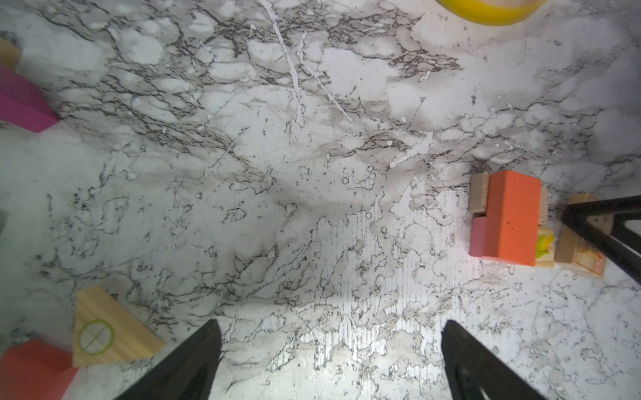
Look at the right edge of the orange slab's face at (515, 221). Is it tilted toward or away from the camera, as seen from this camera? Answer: away from the camera
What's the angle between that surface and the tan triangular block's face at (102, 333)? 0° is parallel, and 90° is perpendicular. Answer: 2°
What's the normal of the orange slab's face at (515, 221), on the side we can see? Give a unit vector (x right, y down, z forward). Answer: (0.10, -0.14, -0.99)
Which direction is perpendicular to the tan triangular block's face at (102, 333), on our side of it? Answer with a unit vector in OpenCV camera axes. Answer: (0.12, -0.14, -0.98)
